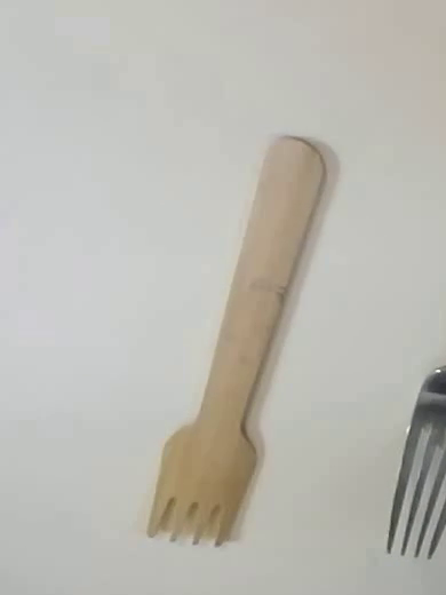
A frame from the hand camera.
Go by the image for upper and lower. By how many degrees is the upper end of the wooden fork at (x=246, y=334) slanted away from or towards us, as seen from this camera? 34 deg towards
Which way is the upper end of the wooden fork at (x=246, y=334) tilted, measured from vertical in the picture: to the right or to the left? right
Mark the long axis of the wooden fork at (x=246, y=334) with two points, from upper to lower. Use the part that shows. (x=299, y=139) and (x=189, y=542)
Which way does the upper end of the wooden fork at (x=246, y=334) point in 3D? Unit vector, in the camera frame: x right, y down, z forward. (0.18, -0.84, -0.51)
